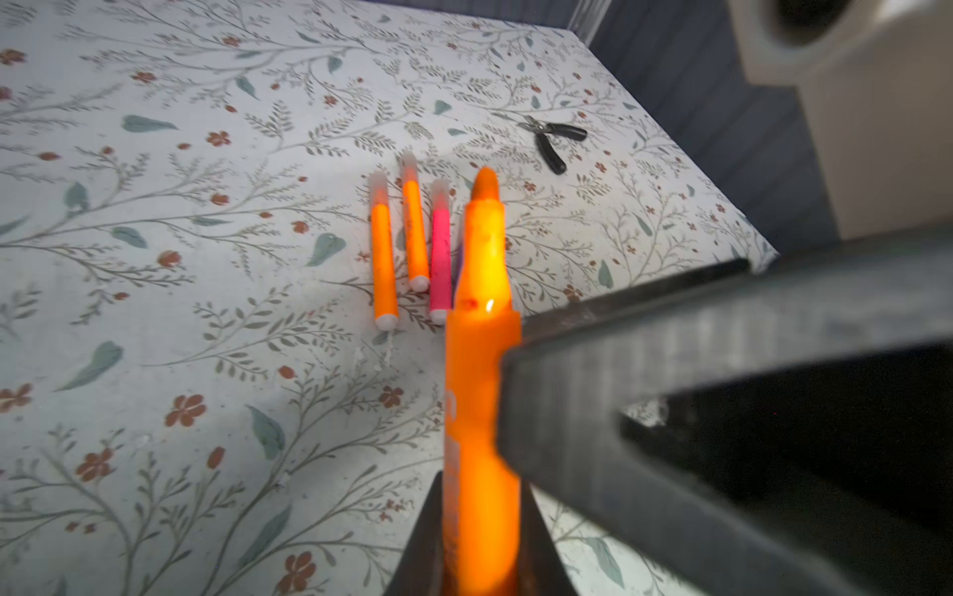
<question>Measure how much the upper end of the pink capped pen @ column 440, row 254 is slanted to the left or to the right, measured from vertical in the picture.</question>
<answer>0°.</answer>
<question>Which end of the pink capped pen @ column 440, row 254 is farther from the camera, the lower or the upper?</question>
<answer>Upper.</answer>
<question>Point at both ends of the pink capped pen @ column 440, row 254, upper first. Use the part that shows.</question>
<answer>column 441, row 180 and column 440, row 325</answer>
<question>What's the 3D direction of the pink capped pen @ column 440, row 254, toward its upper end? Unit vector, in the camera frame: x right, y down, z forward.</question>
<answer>x=-0.05, y=-0.85, z=0.52</answer>
